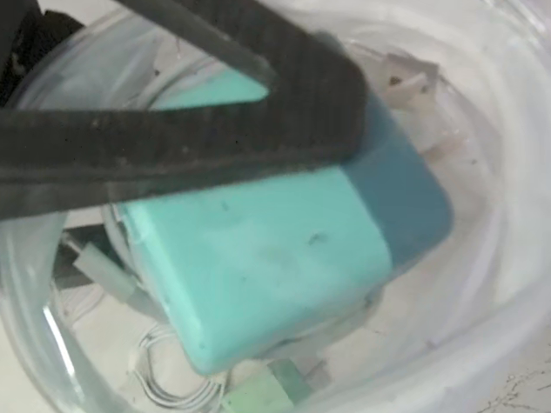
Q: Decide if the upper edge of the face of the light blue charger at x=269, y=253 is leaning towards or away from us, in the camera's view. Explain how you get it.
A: Normal (right, down, forward): (0.15, -0.24, -0.96)
Result: Away.
